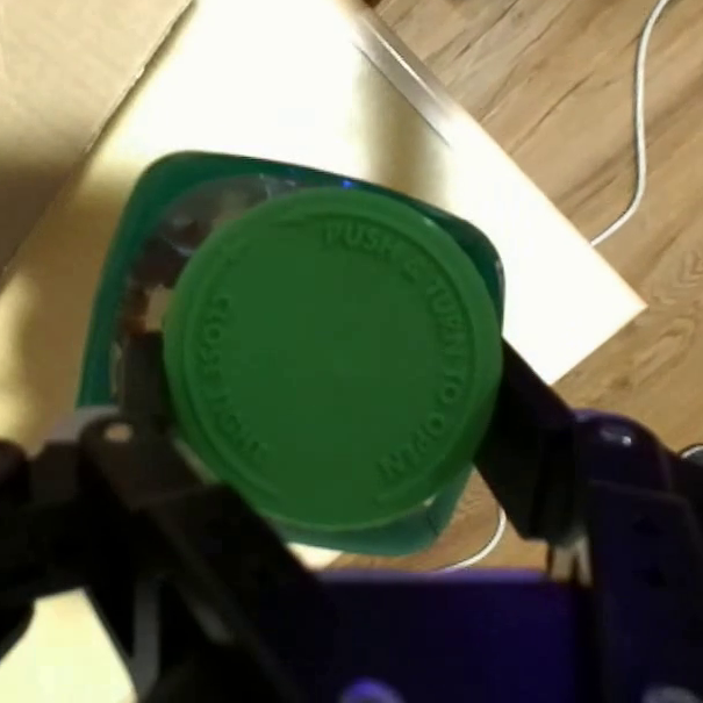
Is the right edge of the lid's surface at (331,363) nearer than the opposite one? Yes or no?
no
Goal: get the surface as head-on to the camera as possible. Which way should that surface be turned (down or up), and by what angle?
turn it 1° down
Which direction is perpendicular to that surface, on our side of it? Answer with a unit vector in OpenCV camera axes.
[0.21, -0.04, -0.98]
